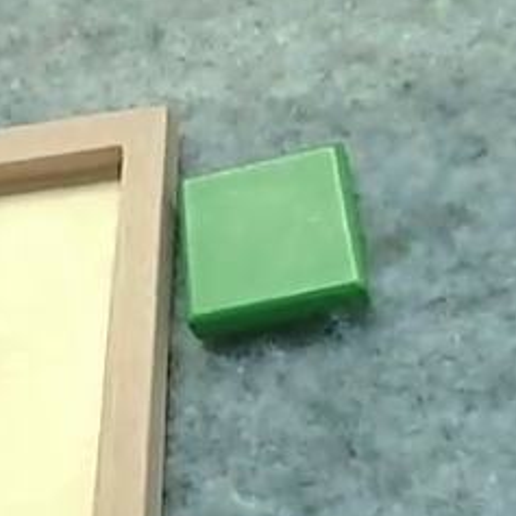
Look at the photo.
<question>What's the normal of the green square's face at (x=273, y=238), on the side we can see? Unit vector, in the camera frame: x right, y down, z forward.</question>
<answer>x=-0.25, y=-0.50, z=-0.83</answer>
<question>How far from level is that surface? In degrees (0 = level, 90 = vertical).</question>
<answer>1°</answer>
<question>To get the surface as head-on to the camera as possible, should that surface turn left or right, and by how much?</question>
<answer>turn it right by 16°</answer>
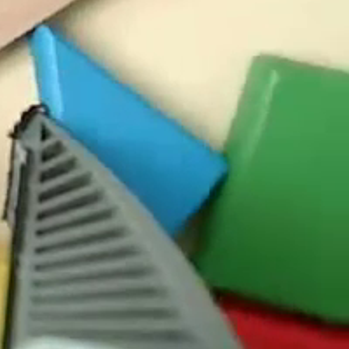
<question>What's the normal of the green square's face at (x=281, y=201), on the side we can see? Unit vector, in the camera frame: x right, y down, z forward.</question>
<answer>x=0.14, y=0.32, z=-0.94</answer>
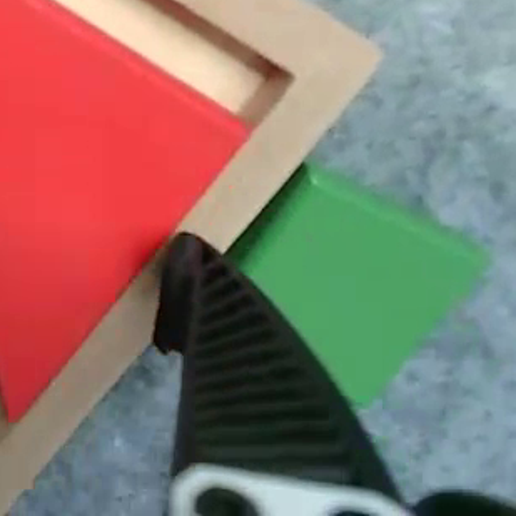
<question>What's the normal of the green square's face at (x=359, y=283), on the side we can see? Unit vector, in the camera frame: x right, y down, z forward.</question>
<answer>x=0.26, y=0.50, z=-0.82</answer>
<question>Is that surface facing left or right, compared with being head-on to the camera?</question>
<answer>right</answer>
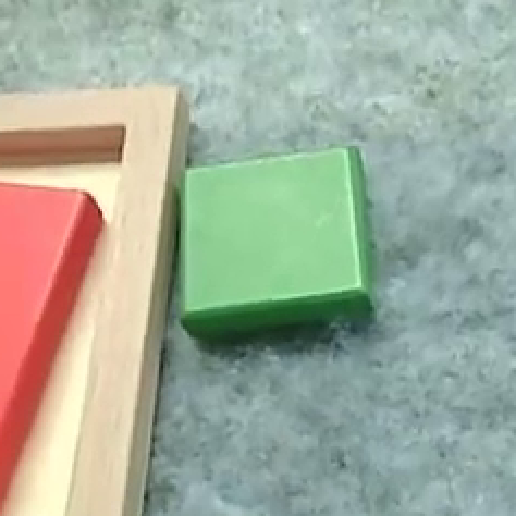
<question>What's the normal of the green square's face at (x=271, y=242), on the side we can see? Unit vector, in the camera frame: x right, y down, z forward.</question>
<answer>x=-0.25, y=-0.53, z=-0.81</answer>
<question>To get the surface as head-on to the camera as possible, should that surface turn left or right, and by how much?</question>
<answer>turn it right by 17°</answer>
